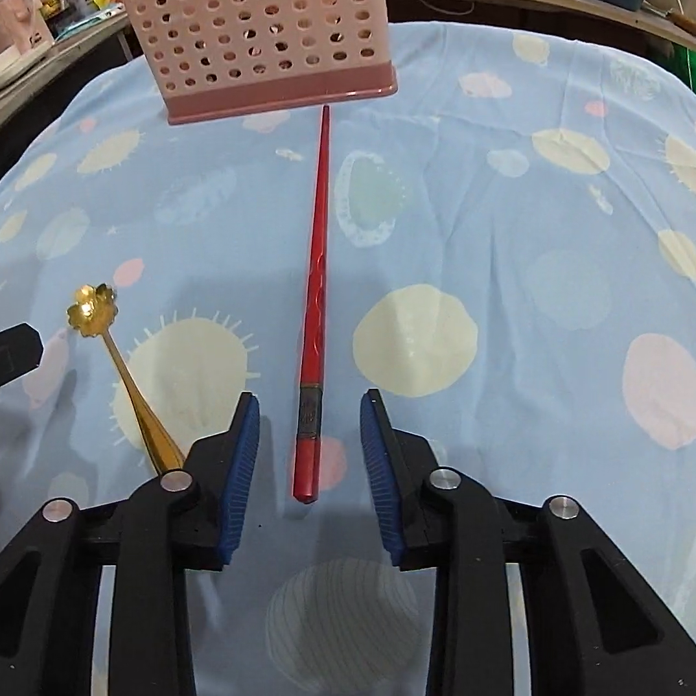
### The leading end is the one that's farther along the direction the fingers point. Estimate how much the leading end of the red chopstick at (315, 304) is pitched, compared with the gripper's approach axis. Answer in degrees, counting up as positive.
40

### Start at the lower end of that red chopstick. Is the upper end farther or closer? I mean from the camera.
Farther

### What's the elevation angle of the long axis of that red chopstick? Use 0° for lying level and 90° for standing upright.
1 degree

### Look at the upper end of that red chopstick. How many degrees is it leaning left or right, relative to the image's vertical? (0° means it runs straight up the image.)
Right by 3 degrees

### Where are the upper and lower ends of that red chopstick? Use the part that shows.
(326, 105) and (304, 503)

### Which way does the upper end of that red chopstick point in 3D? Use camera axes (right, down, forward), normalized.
[0.00, -0.87, 0.49]

